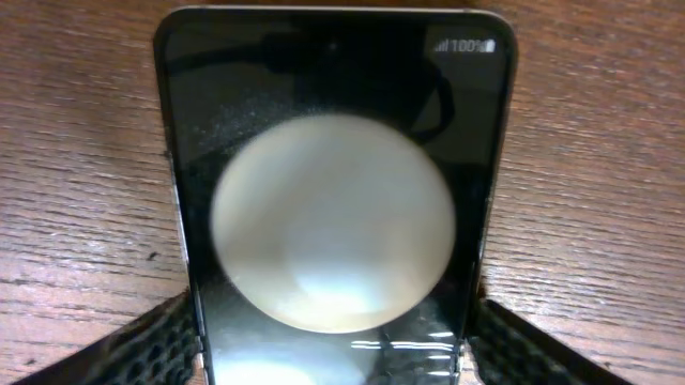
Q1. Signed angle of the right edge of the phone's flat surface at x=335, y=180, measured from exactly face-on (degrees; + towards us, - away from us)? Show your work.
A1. Normal (right, down, forward): x=0.00, y=0.31, z=-0.95
Result: 1

